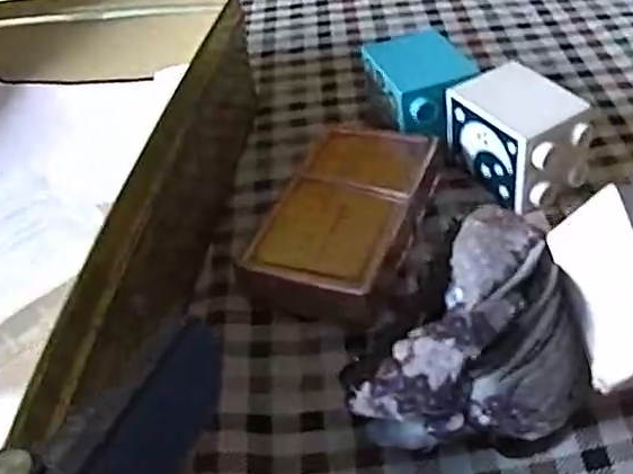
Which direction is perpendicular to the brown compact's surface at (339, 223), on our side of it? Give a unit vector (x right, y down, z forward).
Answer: [-0.18, -0.72, -0.67]
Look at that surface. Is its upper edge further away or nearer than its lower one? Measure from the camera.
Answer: further away
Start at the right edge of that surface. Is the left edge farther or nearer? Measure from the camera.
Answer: farther
